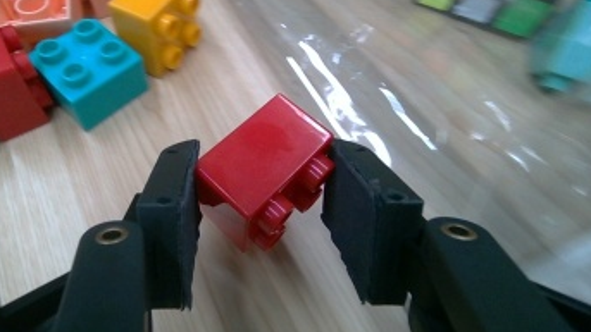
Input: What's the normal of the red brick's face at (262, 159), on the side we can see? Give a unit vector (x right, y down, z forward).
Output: [0.07, -0.51, -0.86]
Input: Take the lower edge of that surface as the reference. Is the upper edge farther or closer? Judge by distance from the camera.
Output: farther
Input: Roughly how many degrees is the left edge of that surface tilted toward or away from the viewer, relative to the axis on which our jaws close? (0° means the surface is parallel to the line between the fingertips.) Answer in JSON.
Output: {"direction": "away", "degrees": 5}
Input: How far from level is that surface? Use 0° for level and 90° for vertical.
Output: 7 degrees
